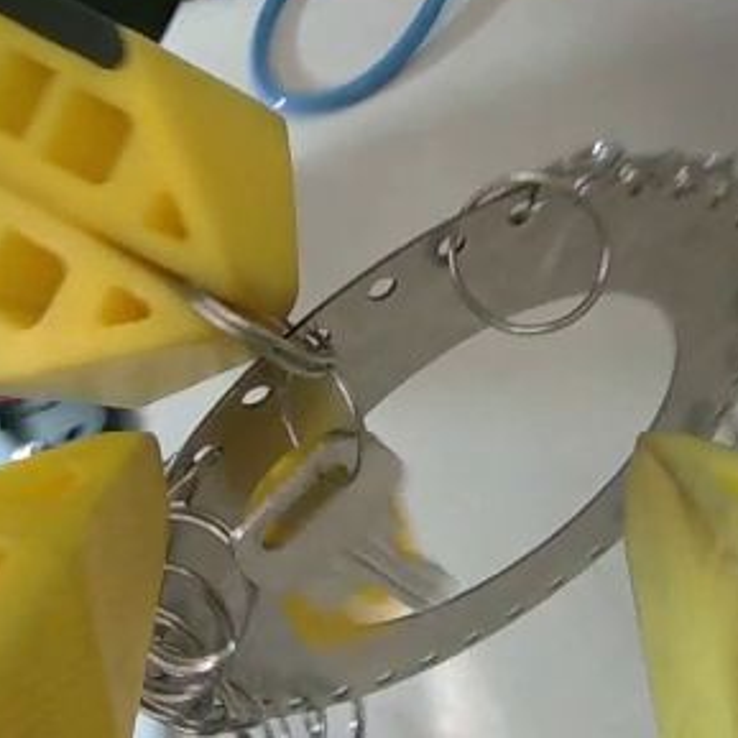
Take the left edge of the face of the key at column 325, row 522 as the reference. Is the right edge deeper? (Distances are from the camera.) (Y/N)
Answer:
Y
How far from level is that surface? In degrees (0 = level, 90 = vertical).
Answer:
85 degrees
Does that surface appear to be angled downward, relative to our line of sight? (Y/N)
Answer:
Y
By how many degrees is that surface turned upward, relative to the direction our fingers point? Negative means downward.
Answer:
-5
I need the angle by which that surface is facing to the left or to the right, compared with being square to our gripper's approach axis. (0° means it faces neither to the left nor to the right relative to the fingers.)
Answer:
25 degrees to the right
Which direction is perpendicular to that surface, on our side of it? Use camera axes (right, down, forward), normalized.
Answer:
(0.40, 0.65, -0.64)
